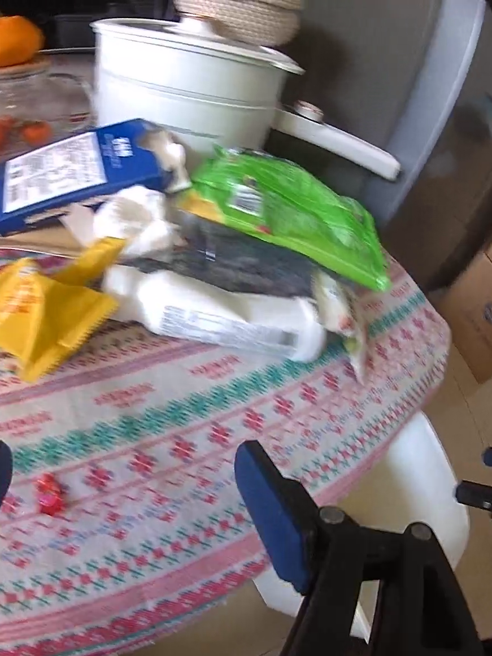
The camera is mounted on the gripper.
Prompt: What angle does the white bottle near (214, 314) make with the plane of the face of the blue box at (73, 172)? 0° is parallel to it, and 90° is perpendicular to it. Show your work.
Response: Ends: right (325, 342); left (101, 290)
Axis, left to right (right, down, forward): [0.94, 0.21, 0.26]
Other normal: [0.16, -0.33, -0.93]
Result: 9 deg

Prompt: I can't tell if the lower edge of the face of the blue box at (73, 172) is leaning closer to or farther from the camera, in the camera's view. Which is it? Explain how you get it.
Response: Normal (right, down, forward): [0.16, -0.33, -0.93]
Result: closer to the camera

